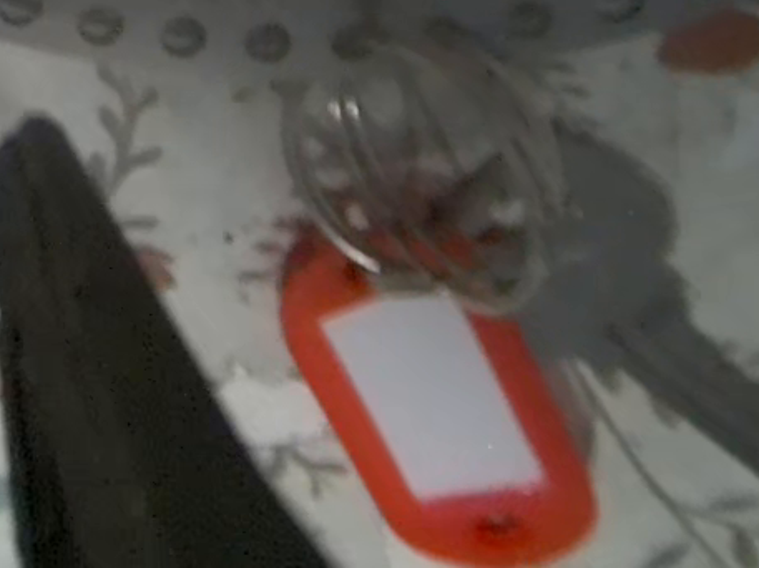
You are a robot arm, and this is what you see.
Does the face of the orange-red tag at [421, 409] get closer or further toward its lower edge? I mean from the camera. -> further
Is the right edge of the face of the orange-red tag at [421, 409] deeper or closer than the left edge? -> deeper
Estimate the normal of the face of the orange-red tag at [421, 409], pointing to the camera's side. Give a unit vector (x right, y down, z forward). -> [0.22, 0.75, -0.62]
